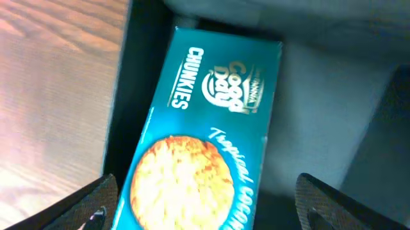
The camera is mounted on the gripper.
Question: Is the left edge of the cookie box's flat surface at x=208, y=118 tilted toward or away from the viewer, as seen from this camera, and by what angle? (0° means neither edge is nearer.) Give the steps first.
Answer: Normal (right, down, forward): [-0.05, -0.26, -0.96]
Result: 2 degrees away

